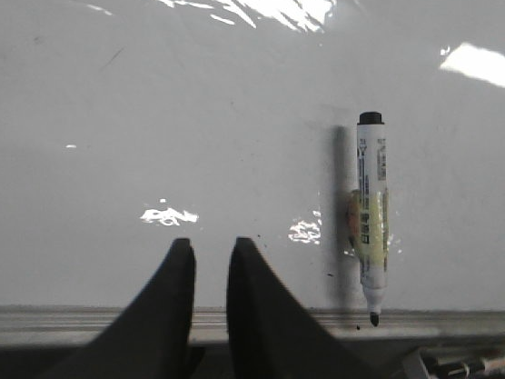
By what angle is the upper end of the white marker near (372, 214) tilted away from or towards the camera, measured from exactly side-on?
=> Towards by 8 degrees.
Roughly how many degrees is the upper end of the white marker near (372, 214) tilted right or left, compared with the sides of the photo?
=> Left by 1 degree.
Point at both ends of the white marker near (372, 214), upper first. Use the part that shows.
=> (370, 112) and (374, 325)
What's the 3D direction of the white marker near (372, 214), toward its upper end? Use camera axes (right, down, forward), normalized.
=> x=0.00, y=-1.00, z=-0.08
